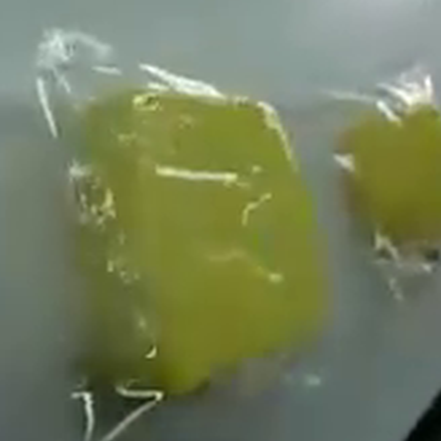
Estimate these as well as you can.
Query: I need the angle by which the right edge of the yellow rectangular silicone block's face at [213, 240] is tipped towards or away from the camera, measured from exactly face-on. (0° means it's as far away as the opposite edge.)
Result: away by 42°
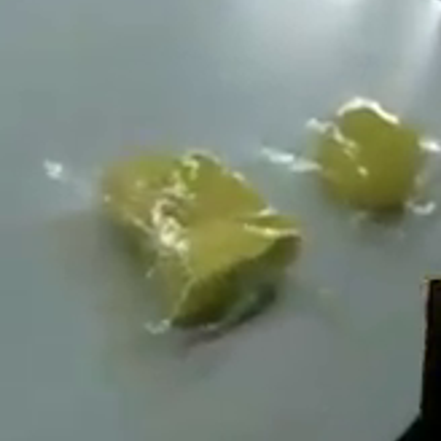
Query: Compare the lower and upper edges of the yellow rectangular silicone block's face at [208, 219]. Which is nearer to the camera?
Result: lower
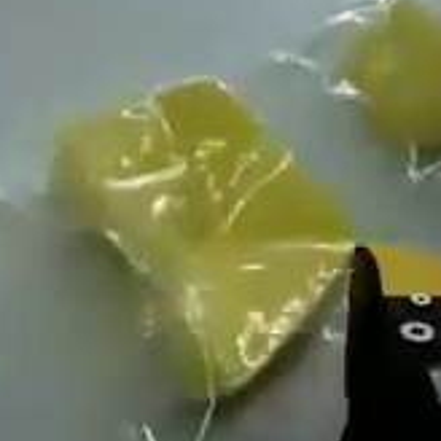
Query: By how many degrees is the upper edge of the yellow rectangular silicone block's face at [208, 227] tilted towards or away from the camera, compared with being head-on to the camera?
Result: away by 25°
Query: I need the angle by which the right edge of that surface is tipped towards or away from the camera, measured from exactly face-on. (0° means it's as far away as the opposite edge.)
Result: away by 25°
